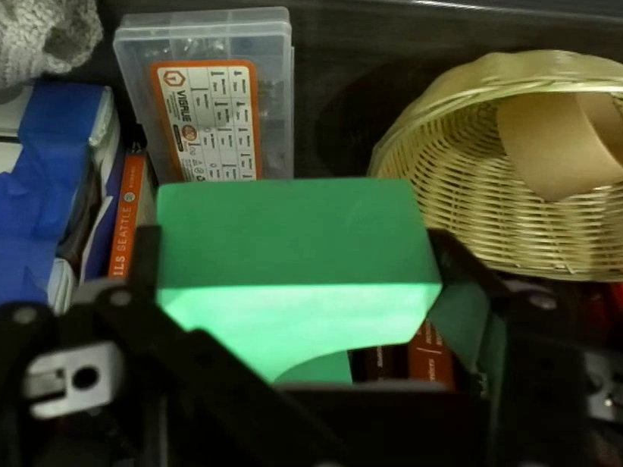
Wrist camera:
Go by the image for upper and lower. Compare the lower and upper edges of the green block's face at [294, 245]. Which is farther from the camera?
upper
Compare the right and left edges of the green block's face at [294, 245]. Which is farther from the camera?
right
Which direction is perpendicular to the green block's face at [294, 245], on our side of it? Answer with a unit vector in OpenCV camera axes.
x=0.15, y=-0.62, z=-0.77
